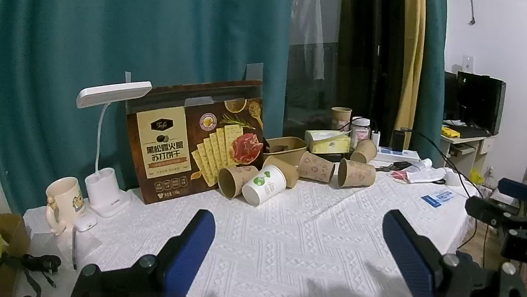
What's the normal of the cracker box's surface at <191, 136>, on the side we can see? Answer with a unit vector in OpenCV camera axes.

(0.47, 0.28, -0.84)

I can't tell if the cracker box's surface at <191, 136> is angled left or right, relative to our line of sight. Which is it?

right

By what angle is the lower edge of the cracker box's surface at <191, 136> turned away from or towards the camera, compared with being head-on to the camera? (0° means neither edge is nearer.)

away by 14 degrees

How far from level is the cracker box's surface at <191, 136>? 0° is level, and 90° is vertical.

88 degrees

